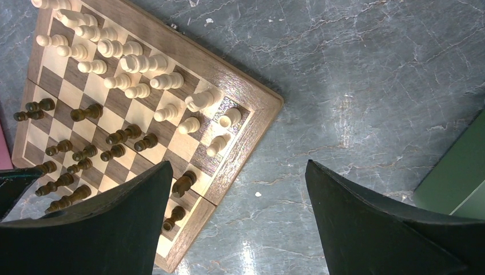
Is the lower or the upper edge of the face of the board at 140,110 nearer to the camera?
The upper edge.
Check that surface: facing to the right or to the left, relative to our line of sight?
To the left.
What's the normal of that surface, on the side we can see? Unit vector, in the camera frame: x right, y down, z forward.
[-0.24, 0.28, -0.93]
